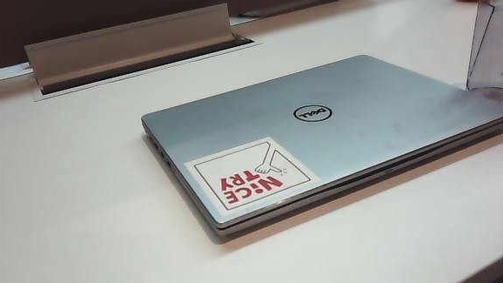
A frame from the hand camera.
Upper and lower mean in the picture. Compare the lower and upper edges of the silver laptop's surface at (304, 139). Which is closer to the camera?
lower
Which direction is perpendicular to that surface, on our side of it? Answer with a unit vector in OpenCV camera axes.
x=-0.06, y=-0.87, z=-0.49
